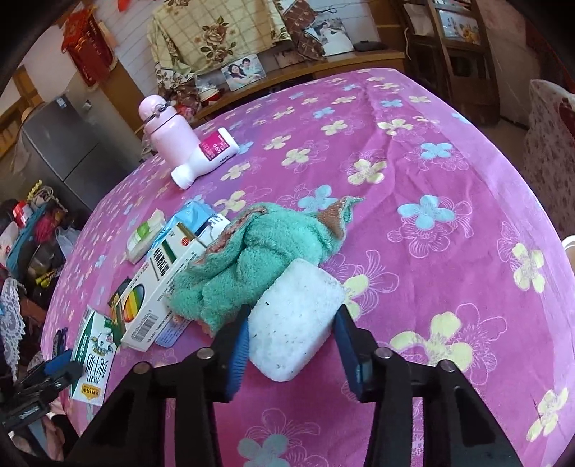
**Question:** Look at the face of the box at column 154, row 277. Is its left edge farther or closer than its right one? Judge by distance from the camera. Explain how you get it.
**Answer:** Normal (right, down, forward): [-0.39, -0.61, -0.69]
Result: Farther.

